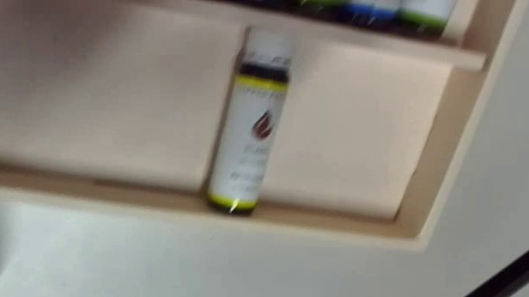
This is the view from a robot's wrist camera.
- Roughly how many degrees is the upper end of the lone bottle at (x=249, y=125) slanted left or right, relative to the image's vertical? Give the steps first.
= Ends: upper (x=274, y=30); lower (x=226, y=212)
Result: Right by 15 degrees.
